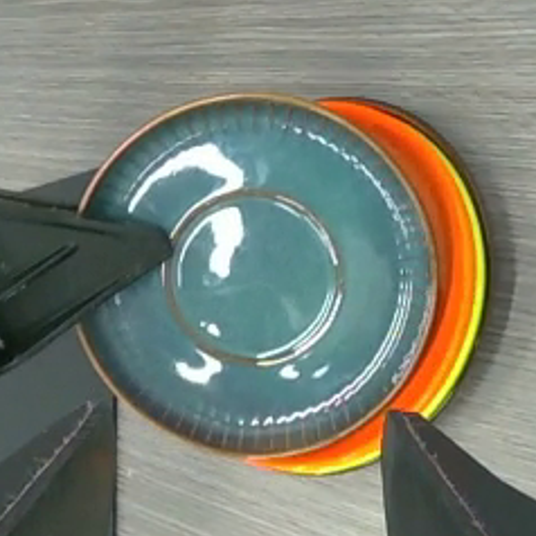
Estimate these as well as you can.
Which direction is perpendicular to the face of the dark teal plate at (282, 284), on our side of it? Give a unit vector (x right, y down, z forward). [-0.29, 0.09, -0.95]
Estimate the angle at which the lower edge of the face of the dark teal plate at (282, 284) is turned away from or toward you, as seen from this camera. 7° away
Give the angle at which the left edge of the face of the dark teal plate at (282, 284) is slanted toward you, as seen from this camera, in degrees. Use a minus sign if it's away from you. -16
